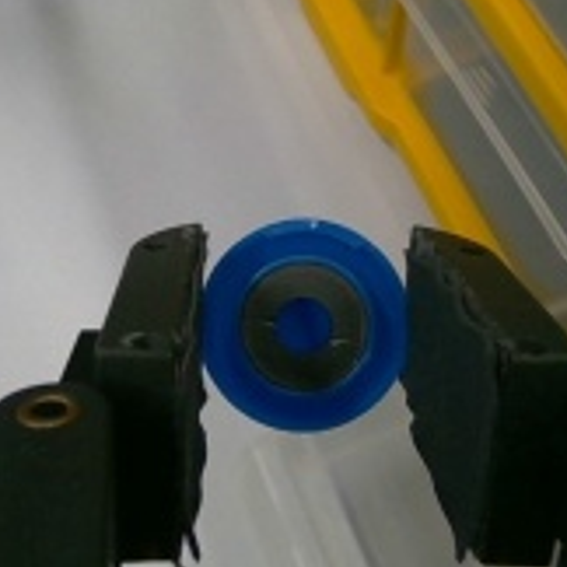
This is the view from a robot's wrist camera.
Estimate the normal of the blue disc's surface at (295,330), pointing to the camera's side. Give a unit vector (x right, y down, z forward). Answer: x=0.04, y=-0.05, z=-1.00
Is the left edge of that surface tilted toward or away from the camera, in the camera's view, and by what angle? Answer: 3 degrees toward the camera
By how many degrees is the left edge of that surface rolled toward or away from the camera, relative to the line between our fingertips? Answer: 2 degrees away from the camera
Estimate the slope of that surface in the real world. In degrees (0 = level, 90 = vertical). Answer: 18 degrees
